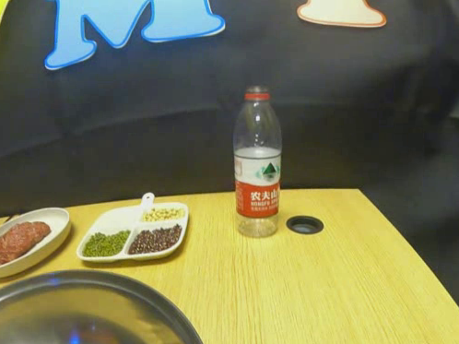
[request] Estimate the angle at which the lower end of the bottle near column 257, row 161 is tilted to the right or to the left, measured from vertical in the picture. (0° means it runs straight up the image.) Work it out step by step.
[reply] Ends: lower column 256, row 236; upper column 257, row 86
Result: 0 degrees.
